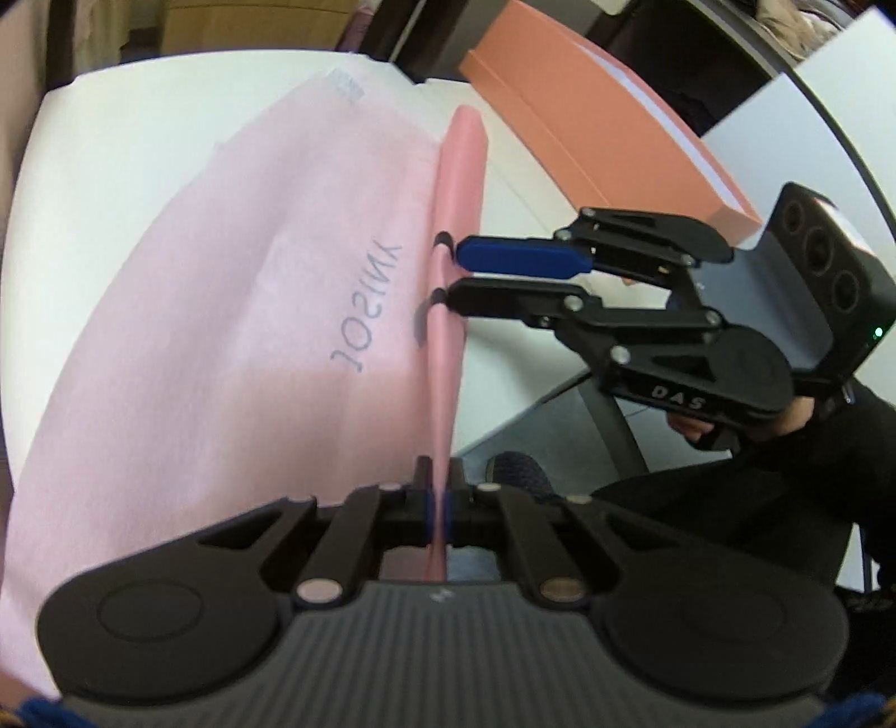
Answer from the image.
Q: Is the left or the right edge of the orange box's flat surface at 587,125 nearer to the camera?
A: the right edge
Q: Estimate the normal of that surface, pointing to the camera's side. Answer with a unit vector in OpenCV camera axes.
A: [-0.75, 0.25, -0.62]
